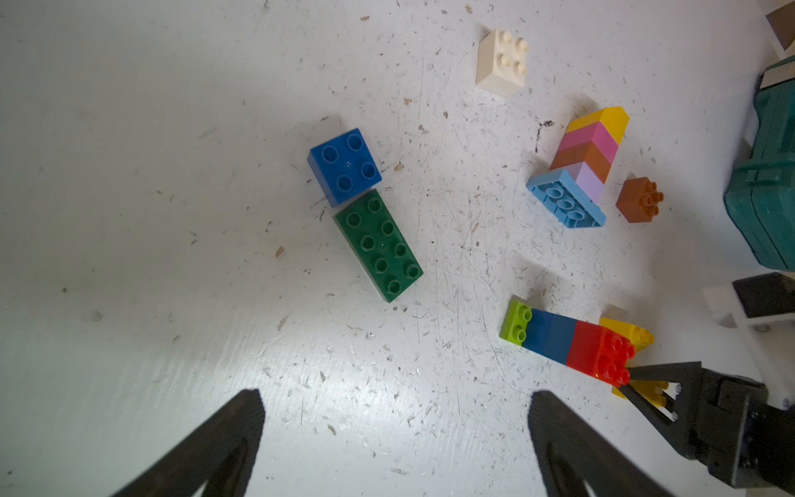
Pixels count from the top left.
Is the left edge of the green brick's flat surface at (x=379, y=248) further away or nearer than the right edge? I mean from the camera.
nearer

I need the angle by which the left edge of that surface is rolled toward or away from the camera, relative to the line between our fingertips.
22° toward

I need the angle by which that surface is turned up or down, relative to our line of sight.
2° down

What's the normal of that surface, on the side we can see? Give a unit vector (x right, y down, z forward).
(0.37, 0.03, -0.93)

